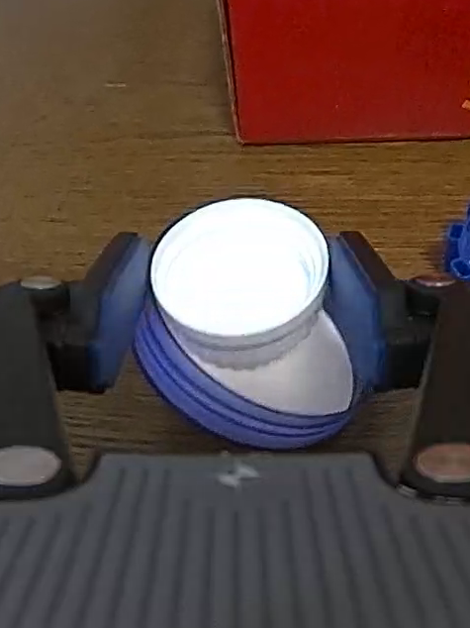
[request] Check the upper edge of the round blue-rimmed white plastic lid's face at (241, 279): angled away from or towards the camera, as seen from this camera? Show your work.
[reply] Normal (right, down, forward): [-0.08, -0.55, -0.83]
Result: away from the camera
